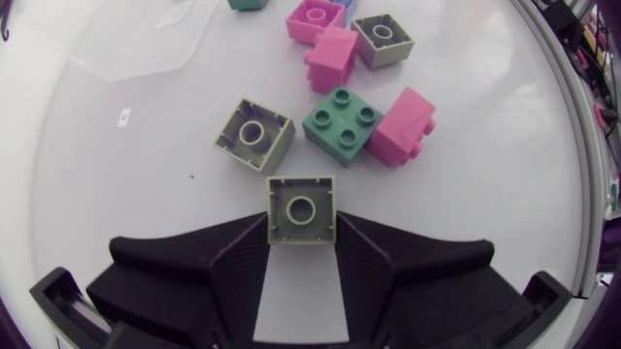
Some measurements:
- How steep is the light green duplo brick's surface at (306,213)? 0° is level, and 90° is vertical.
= 5°
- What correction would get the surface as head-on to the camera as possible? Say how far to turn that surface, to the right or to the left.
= turn it 3° to the right
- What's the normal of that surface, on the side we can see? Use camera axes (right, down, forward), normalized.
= x=-0.03, y=-0.09, z=-1.00
